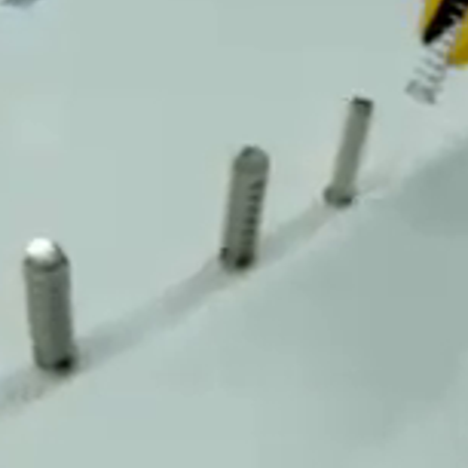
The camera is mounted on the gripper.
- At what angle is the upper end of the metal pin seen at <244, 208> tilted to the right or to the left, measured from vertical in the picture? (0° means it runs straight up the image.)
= right by 8°
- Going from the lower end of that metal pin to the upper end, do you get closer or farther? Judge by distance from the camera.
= closer
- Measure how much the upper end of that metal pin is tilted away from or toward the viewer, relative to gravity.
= 0°
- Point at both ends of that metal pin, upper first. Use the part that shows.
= <253, 147> and <235, 268>
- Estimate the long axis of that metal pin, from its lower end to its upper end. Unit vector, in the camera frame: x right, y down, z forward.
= (0.10, -0.76, -0.65)
